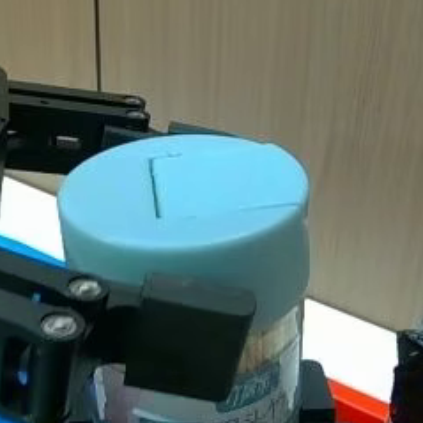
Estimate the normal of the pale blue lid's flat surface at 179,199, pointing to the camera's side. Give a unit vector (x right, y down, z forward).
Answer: (-0.02, -0.86, -0.51)
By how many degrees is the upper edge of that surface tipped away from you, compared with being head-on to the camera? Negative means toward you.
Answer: 60
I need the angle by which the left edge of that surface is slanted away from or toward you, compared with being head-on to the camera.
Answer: 5 deg away
